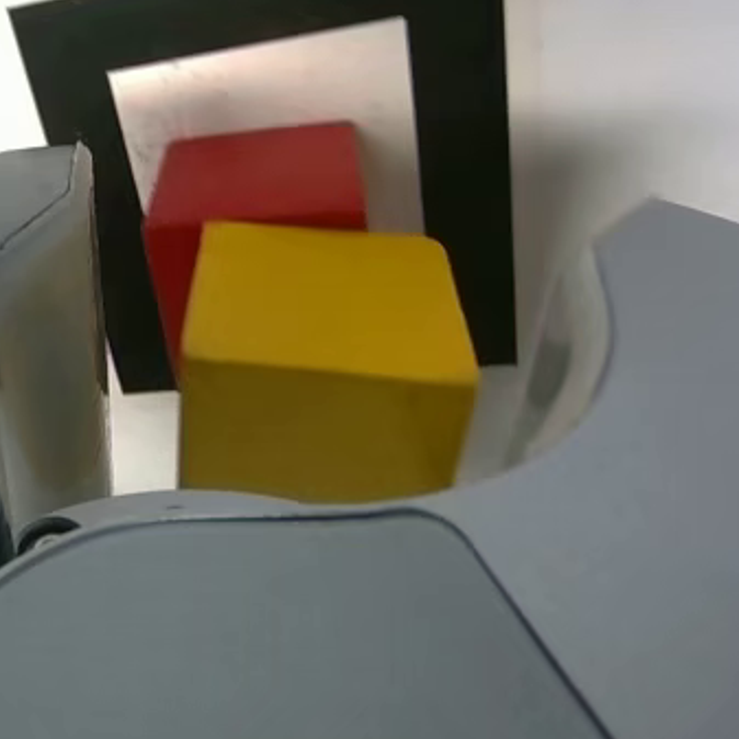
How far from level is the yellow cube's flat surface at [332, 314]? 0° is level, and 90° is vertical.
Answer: 88°
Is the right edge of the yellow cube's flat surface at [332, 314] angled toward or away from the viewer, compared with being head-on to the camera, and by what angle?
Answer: Away by 5°
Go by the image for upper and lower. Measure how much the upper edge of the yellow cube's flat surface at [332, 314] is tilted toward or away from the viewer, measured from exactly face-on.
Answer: Away by 53°
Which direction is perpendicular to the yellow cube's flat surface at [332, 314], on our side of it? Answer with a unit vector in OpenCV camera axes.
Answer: [0.09, -0.76, -0.65]
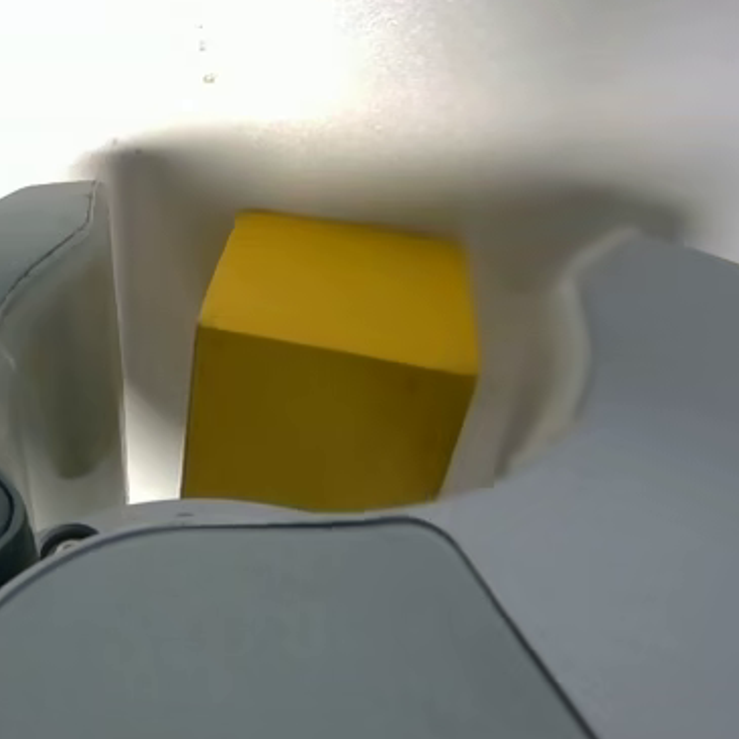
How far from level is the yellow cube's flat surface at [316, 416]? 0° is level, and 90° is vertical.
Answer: 5°
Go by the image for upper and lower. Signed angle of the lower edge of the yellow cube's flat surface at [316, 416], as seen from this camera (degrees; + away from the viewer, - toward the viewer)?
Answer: 35
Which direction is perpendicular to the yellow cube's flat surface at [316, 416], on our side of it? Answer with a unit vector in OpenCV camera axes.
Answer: [-0.03, 0.53, -0.85]
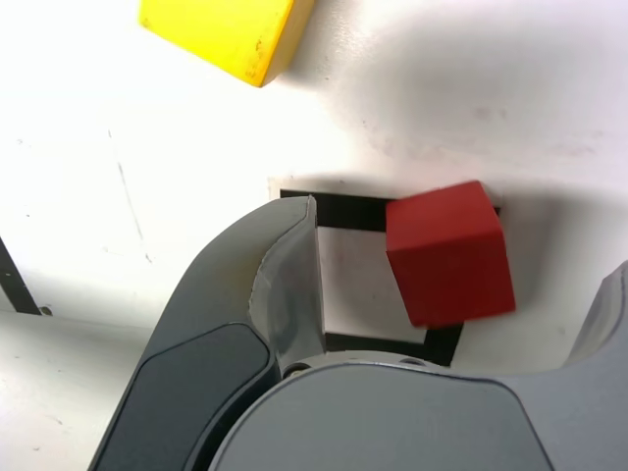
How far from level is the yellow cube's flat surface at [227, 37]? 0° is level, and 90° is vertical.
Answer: 0°
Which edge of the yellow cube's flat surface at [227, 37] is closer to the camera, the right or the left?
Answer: Right
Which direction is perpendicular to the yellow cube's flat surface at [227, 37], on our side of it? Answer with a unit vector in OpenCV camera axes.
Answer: [-0.15, 0.53, -0.84]
